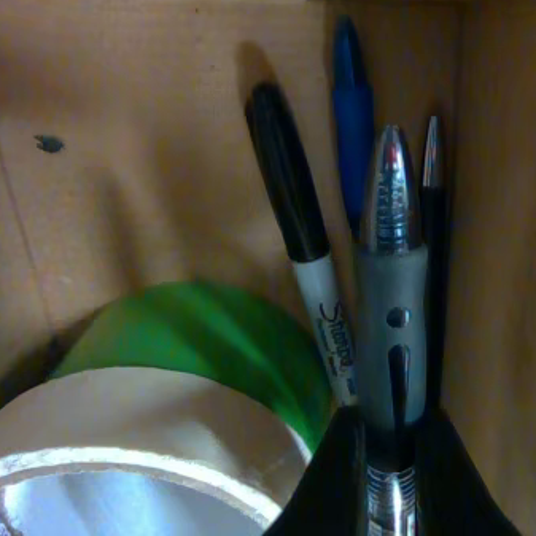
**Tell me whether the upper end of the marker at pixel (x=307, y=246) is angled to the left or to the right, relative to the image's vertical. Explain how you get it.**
Ends: upper (x=261, y=83); lower (x=351, y=404)
Result: Left.

